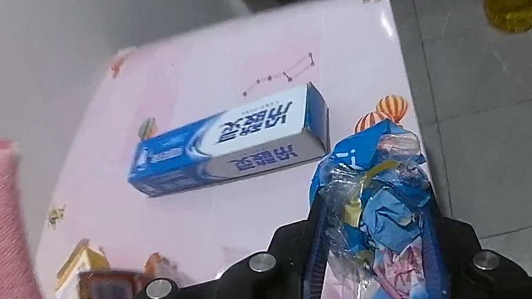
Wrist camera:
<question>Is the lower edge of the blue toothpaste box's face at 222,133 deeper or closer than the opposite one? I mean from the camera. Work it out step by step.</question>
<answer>Normal (right, down, forward): x=-0.55, y=-0.49, z=-0.68
Result: Closer.</answer>
